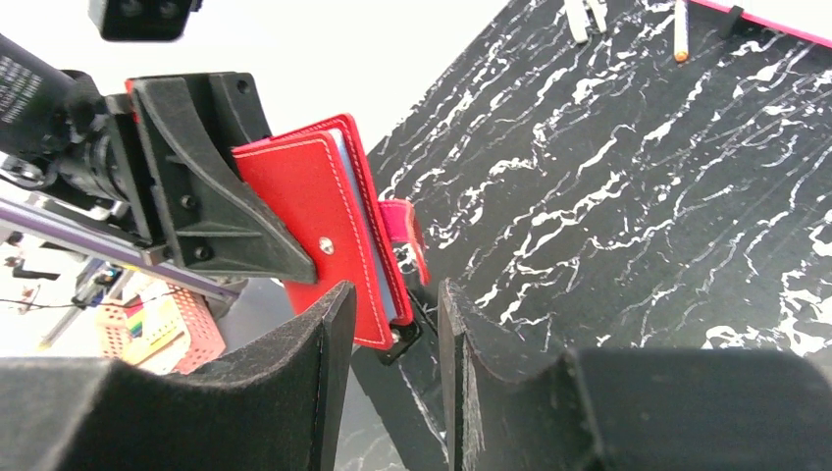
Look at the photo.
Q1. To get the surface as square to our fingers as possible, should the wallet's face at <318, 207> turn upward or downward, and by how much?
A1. turn it 21 degrees down

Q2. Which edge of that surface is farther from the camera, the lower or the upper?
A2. lower

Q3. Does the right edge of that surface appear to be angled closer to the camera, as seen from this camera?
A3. yes

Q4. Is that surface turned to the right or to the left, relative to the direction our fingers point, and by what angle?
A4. 36 degrees left

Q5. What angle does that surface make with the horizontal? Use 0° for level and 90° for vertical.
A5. 48 degrees

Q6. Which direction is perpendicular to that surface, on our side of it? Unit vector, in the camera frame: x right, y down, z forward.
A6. (-0.55, 0.39, -0.74)

